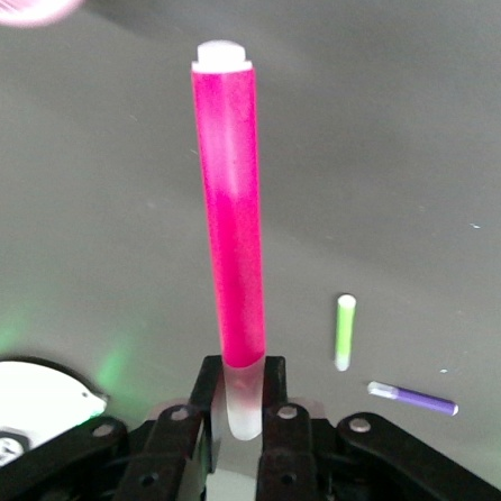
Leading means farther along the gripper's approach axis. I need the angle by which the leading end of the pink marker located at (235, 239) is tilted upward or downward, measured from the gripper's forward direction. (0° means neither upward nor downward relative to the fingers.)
Down by 63°
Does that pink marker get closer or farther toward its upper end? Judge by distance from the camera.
Closer
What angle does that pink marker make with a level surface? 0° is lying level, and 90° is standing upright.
11°
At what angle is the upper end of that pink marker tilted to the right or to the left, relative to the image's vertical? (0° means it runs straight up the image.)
Left by 4°
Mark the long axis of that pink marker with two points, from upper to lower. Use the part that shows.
(221, 40) and (250, 438)
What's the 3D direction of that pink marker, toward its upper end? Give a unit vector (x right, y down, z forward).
x=-0.04, y=-0.83, z=-0.56
